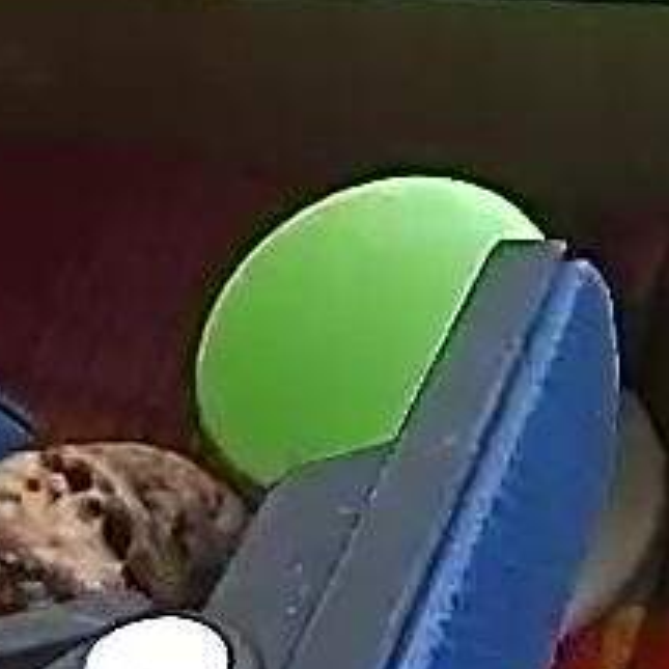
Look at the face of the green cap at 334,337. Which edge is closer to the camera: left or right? Right
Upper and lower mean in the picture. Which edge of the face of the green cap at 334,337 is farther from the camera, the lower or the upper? Upper
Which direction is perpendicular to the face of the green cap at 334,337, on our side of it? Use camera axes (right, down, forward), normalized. x=-0.43, y=-0.55, z=-0.72
